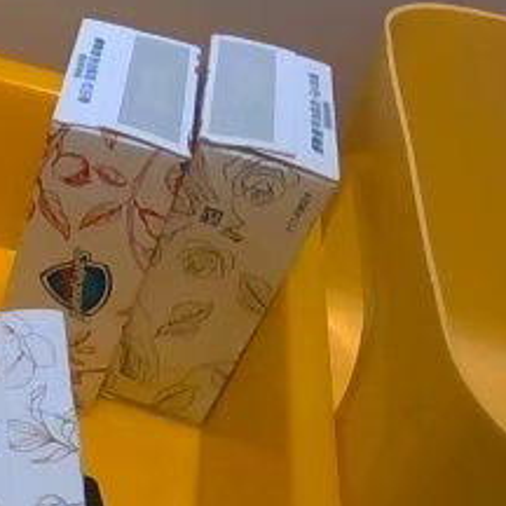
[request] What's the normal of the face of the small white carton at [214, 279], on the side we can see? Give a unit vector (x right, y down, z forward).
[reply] (-0.01, 0.61, -0.79)
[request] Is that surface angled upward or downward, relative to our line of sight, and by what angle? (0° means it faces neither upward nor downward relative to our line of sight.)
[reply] 39° downward
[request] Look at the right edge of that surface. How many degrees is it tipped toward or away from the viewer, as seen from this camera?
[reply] 3° toward the viewer
